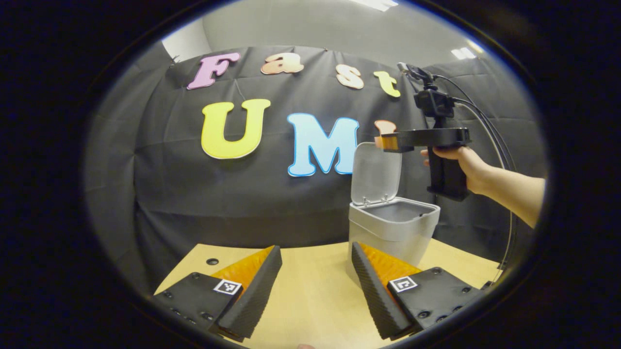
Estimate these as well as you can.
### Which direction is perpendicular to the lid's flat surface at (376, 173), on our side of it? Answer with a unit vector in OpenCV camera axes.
(0.29, 0.15, -0.94)

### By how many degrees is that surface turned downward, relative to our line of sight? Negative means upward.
11

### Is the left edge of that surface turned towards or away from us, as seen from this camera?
Towards.

